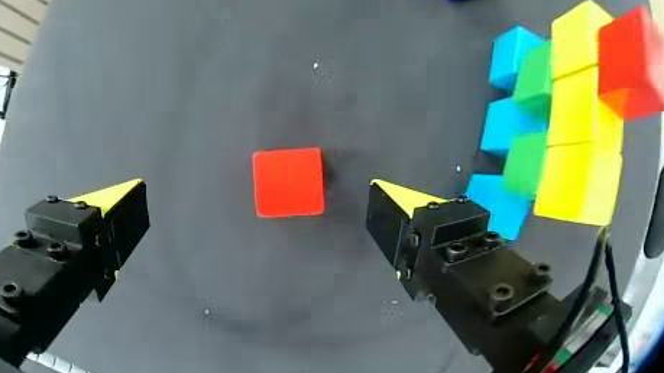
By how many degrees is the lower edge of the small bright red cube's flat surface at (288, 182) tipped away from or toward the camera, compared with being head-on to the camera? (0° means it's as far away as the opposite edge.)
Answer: 6 degrees away
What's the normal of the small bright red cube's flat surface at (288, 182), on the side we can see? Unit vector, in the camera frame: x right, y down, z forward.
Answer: (0.10, 0.12, -0.99)
